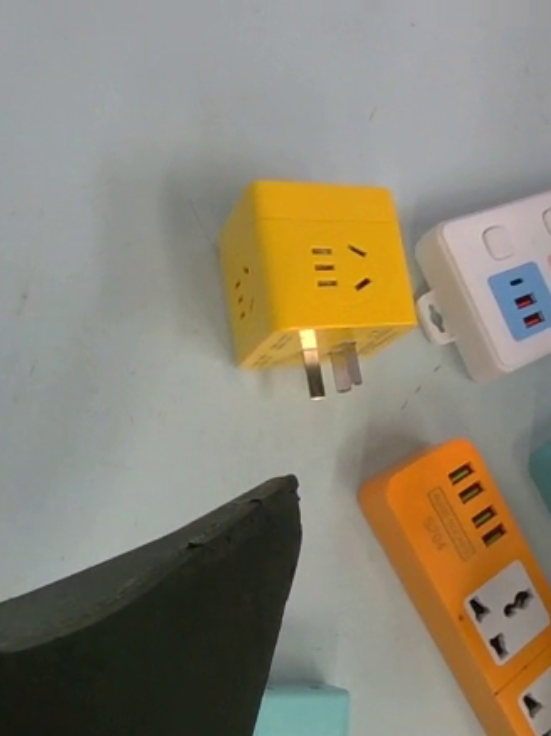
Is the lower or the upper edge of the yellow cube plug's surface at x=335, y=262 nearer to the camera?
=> the lower edge
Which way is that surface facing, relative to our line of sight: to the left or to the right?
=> to the right
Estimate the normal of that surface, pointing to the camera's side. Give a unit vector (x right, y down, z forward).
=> [0.26, -0.25, -0.93]
